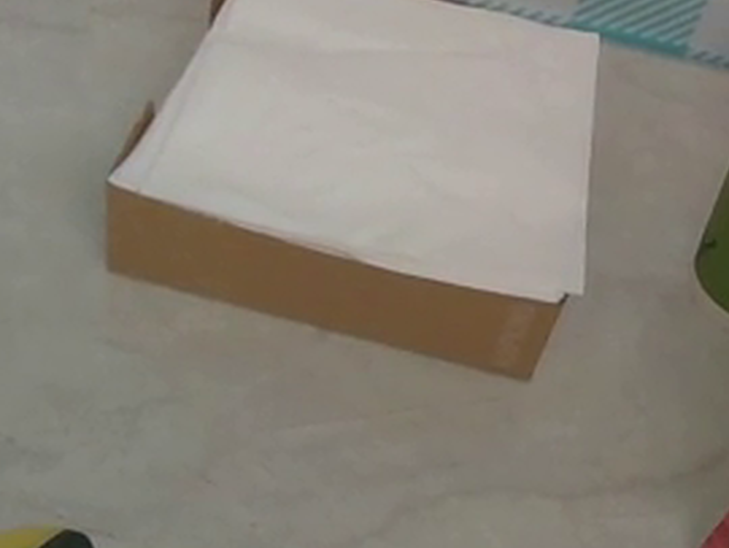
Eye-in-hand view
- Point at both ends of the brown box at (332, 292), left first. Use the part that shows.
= (93, 228) and (552, 350)
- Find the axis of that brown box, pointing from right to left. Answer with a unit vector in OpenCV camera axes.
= (-0.96, -0.27, 0.05)
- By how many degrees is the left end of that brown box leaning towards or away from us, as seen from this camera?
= 4° away from us
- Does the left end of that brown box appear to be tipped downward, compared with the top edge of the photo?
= no
